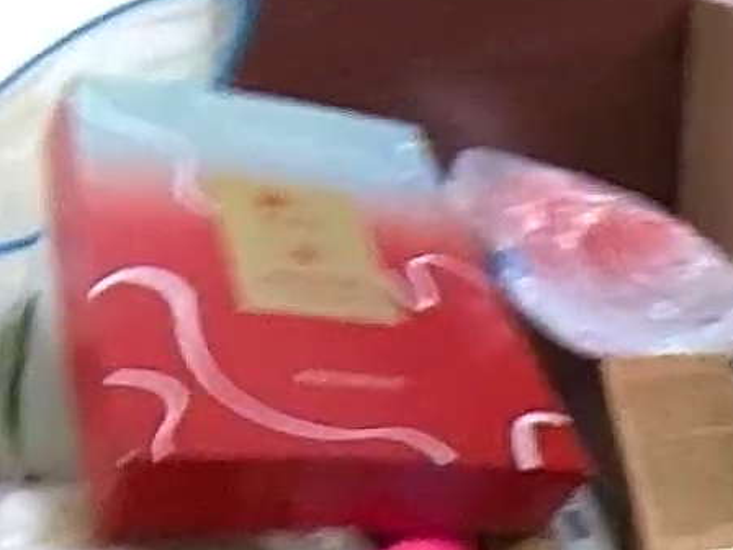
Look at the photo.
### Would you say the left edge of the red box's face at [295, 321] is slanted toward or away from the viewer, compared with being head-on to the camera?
toward

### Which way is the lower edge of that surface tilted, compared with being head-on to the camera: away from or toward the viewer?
toward

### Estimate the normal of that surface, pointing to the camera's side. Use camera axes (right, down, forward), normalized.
(0.41, -0.75, -0.51)

